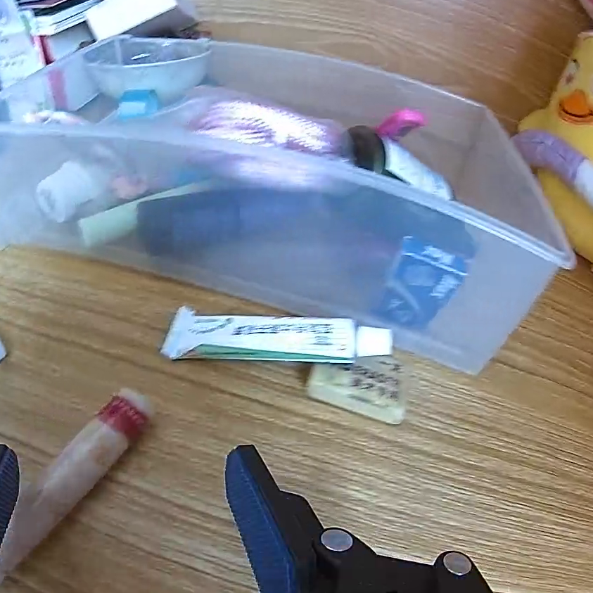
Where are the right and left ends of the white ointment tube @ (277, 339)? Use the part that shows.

(392, 344) and (161, 336)

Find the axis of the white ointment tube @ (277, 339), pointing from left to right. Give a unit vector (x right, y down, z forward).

(0.97, -0.01, -0.23)

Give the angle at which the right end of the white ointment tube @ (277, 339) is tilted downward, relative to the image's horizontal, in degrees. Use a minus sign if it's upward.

2

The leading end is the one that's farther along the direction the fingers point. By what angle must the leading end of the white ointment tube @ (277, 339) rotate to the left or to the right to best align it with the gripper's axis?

turn it 54 degrees right

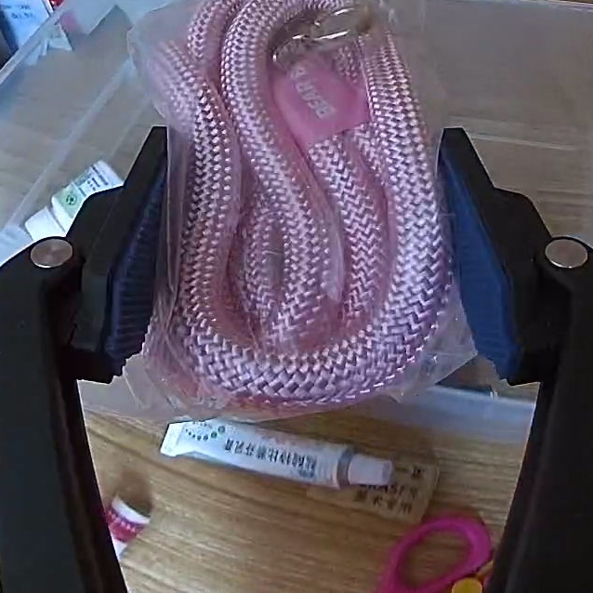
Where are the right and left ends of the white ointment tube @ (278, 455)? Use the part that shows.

(393, 472) and (166, 427)

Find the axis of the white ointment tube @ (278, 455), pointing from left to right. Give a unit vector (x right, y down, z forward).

(0.86, 0.04, -0.50)

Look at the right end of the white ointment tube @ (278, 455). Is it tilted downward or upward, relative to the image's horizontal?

down

